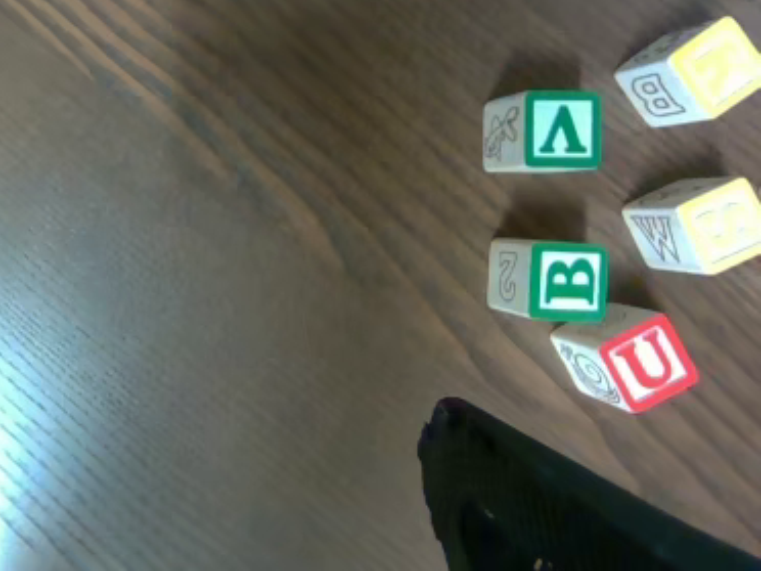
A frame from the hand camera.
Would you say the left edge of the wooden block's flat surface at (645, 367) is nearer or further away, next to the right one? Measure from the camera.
Nearer.
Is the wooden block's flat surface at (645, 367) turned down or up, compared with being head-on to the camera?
Down.
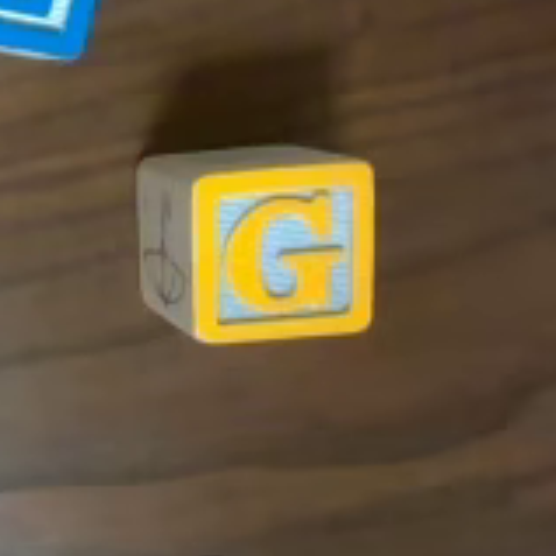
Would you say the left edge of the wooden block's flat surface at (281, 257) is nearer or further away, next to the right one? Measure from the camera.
Nearer.
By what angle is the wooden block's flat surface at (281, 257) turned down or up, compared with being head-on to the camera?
Down by 11 degrees.
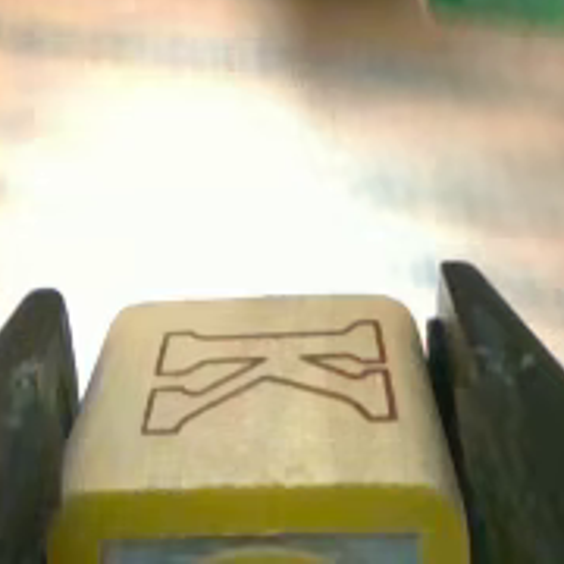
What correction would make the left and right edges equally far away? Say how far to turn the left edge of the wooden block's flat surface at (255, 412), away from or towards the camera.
Turn it towards the camera by 3 degrees.
